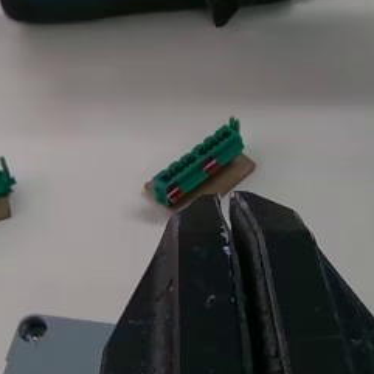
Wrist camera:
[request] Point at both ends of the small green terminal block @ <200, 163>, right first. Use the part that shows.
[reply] <245, 129> and <155, 198>
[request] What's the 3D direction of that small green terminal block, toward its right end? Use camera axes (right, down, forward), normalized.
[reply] x=0.74, y=-0.57, z=0.36
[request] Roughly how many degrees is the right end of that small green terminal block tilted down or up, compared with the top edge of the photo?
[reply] Up by 37°.
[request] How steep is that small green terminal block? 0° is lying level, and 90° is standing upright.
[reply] 3°.
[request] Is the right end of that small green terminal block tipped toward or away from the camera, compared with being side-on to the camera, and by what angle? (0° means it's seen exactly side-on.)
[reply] Away by 23°.
